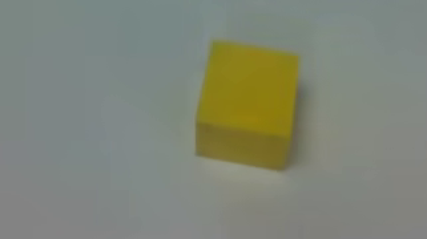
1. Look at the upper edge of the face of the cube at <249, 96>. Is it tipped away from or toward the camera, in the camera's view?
Away from the camera
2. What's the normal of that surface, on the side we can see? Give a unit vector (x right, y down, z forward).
x=0.04, y=-0.42, z=-0.90
